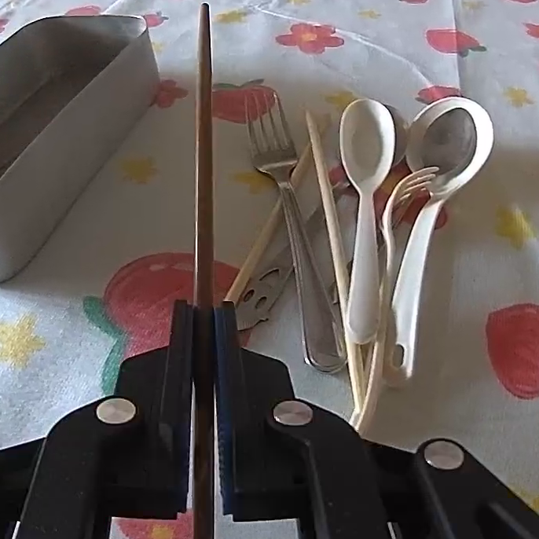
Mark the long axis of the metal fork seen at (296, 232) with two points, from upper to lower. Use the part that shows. (256, 92) and (331, 372)
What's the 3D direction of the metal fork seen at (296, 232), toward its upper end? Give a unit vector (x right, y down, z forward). x=-0.16, y=-0.80, z=0.58
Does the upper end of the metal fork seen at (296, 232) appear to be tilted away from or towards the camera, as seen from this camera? away
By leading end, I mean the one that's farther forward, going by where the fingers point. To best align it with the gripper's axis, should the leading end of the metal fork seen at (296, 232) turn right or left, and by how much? turn it 5 degrees right
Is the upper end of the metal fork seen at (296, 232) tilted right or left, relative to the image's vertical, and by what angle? 15 degrees left
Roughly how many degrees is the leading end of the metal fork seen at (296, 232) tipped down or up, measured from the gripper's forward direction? 30 degrees up
